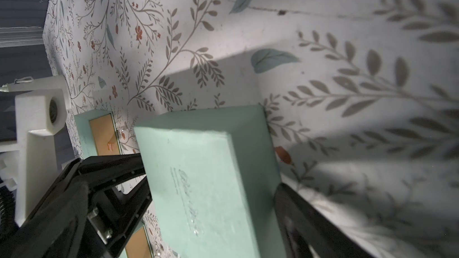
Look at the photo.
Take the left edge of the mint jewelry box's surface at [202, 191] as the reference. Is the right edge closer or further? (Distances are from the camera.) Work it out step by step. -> Normal (right, down, forward): x=-0.52, y=0.37, z=-0.77
Result: Closer.
